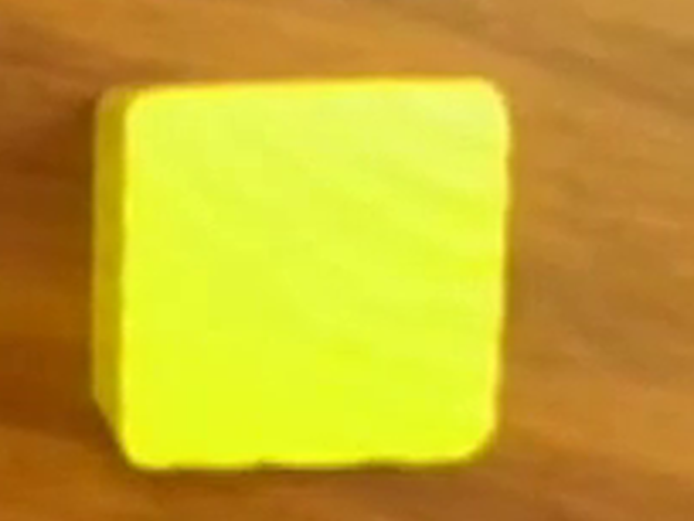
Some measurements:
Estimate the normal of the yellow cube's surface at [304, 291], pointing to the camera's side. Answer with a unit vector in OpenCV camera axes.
[0.17, 0.11, -0.98]

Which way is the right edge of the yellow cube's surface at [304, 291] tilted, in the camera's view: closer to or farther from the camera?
Farther from the camera.

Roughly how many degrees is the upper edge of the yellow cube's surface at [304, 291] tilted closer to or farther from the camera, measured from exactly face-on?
Closer to the camera by 7 degrees.

